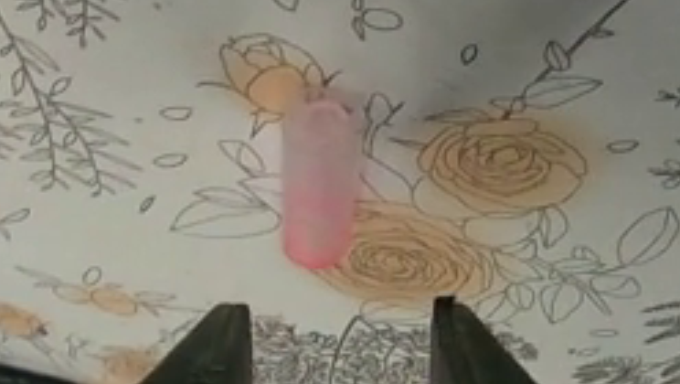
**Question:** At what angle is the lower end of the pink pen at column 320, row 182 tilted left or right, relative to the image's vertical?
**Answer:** 3° left.

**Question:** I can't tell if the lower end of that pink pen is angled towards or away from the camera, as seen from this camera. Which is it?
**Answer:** Away.

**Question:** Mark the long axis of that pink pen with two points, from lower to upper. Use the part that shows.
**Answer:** column 316, row 267 and column 325, row 97

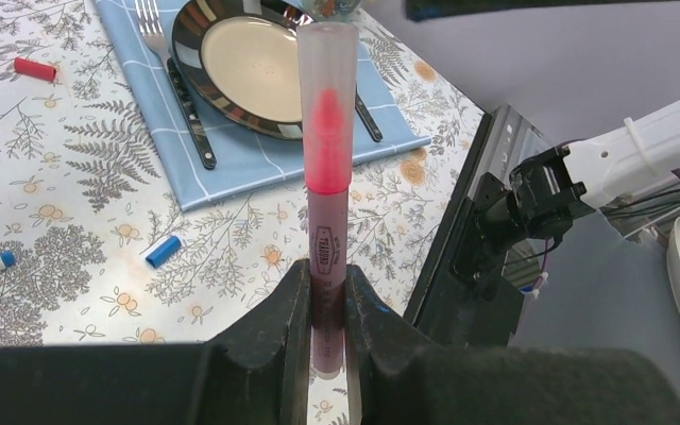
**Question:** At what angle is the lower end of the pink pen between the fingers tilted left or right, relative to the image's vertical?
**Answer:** 0°.

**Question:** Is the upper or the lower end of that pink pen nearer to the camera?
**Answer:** Upper.

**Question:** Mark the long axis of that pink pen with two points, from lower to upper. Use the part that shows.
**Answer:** column 326, row 377 and column 329, row 22

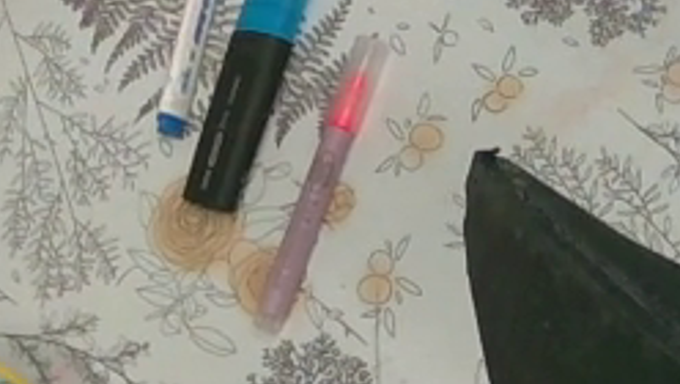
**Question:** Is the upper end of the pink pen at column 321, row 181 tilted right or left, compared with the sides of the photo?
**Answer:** Right.

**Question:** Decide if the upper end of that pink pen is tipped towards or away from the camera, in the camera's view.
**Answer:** Away.

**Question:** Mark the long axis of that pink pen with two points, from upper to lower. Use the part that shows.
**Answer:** column 375, row 38 and column 266, row 327

